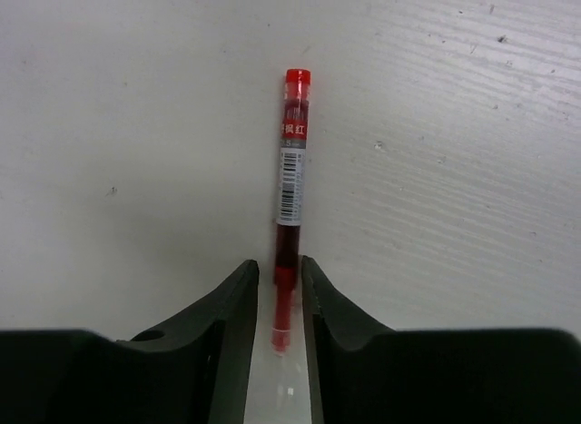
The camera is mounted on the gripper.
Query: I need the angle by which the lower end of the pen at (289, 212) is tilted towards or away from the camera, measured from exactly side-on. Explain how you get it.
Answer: Ends: lower (281, 352); upper (297, 69)
Axis, upper to lower (right, down, forward): (-0.06, 0.99, 0.12)
Result: Away from the camera by 8 degrees
